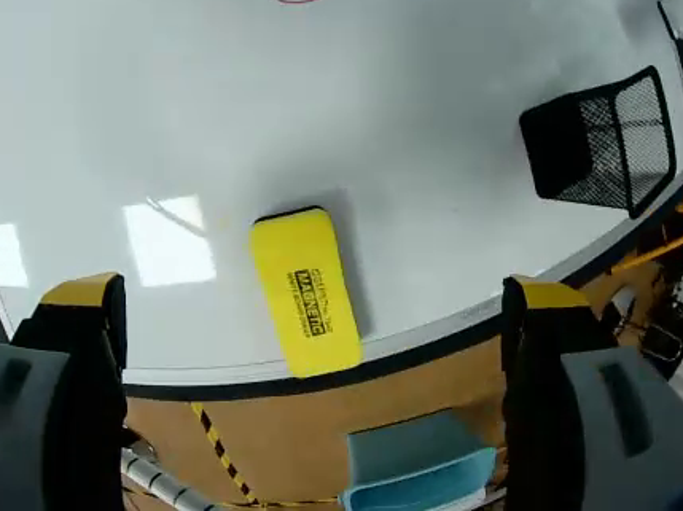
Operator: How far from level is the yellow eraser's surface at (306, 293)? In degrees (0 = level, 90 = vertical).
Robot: 1°
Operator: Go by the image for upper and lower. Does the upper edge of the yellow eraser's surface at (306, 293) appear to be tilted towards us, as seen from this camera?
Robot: yes
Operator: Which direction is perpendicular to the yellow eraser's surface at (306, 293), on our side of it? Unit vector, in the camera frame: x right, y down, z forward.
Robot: x=0.12, y=0.27, z=-0.96
